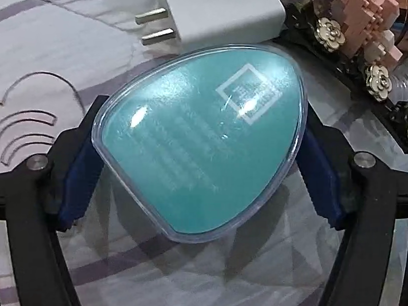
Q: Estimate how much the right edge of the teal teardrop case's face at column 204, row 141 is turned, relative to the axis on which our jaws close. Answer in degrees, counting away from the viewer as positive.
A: 1
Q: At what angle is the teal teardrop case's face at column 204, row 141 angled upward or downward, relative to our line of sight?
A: 14 deg upward
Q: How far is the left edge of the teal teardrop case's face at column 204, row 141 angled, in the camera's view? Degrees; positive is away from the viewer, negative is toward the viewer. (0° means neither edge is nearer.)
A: -4
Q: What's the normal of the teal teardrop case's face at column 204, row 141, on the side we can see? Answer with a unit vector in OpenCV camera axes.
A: x=0.06, y=-0.21, z=-0.98
